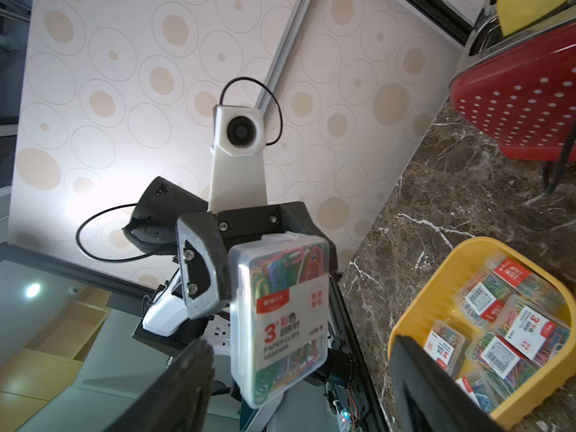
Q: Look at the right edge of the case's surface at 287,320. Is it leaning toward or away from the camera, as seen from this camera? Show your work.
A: Normal (right, down, forward): x=0.55, y=0.08, z=-0.83
Result: Away from the camera.
